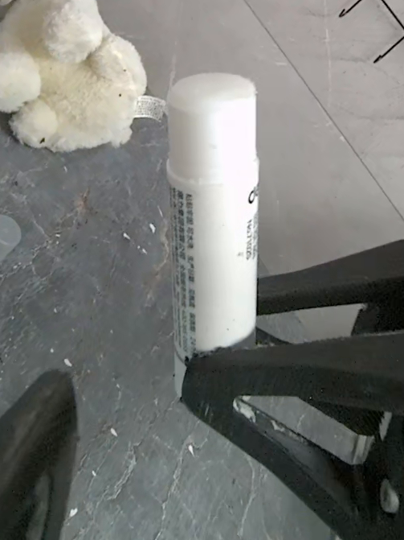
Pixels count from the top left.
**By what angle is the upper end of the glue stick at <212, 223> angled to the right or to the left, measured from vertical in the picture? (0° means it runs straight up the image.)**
1 degree to the left.

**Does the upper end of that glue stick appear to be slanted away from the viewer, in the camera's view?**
No.

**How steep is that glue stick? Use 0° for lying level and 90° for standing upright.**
42 degrees.

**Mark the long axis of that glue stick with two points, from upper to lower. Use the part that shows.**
<209, 73> and <216, 391>

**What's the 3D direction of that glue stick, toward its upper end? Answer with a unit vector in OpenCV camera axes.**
x=-0.04, y=-0.83, z=-0.55

